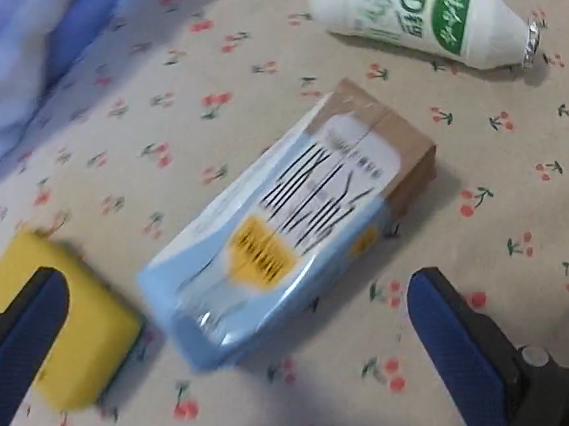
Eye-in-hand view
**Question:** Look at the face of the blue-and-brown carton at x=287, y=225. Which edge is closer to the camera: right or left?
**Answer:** The right edge

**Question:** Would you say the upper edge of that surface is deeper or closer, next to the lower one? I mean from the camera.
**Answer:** Deeper

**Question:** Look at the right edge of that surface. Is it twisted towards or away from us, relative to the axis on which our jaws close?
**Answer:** Towards us

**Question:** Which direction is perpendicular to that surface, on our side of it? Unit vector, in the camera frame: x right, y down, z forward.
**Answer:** (-0.35, -0.27, -0.90)

